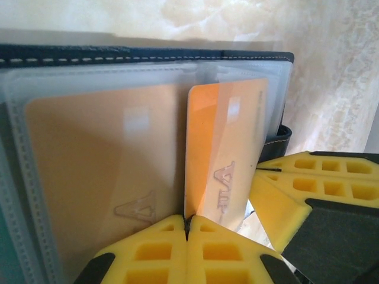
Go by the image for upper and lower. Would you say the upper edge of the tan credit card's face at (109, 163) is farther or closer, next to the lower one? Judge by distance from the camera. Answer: closer
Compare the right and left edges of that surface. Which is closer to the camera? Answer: left
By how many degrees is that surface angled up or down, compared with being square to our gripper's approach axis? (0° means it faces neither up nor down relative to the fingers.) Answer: 6 degrees up
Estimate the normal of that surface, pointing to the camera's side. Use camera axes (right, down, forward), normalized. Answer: x=0.67, y=0.25, z=-0.70
